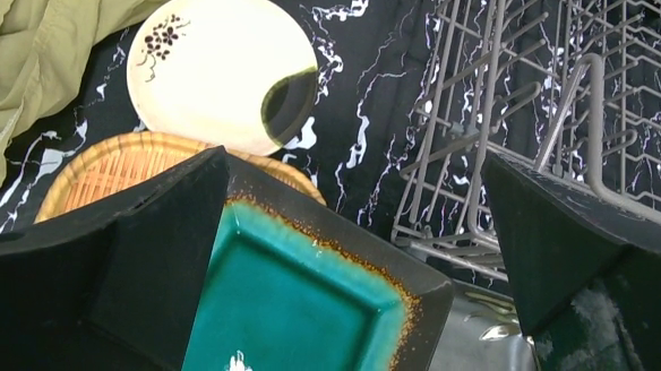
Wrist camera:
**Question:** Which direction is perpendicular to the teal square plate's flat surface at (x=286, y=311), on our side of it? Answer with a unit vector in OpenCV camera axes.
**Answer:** [0.13, -0.25, -0.96]

